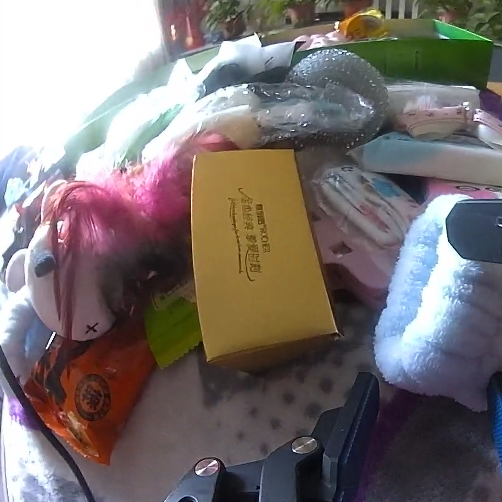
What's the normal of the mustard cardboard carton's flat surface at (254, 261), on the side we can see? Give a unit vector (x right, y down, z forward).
(0.02, -0.49, -0.87)
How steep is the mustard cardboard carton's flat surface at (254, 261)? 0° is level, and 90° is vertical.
26 degrees
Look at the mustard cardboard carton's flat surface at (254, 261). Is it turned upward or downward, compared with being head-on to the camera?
Up
